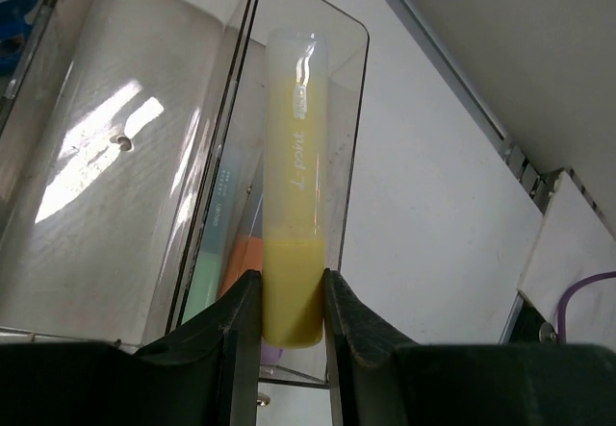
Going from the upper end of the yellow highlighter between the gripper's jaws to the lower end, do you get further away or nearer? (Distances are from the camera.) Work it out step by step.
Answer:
Ends: lower (289, 347); upper (298, 31)
Axis, upper to lower (right, down, forward): [-0.03, 0.99, -0.10]
Result: Nearer.
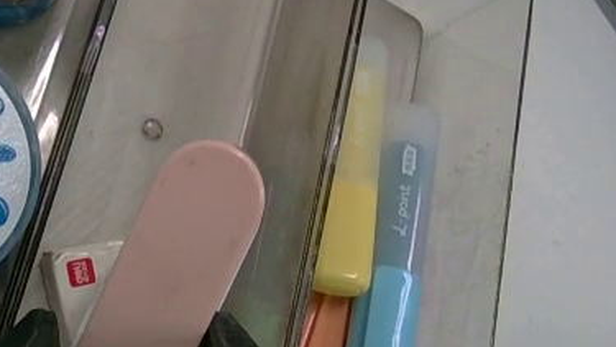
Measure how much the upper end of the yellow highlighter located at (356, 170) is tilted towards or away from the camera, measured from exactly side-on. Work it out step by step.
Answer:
Ends: upper (373, 38); lower (339, 295)
Axis, lower to upper (right, down, forward): [0.13, -0.80, 0.59]
Result: Away from the camera by 38°.
